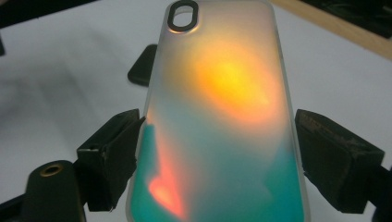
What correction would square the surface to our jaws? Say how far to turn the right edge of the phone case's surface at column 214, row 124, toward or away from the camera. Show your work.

Normal (right, down, forward): [-0.06, -0.41, -0.91]
Line between the fingertips: [1.00, 0.01, 0.01]
Result: turn it away from the camera by 4°

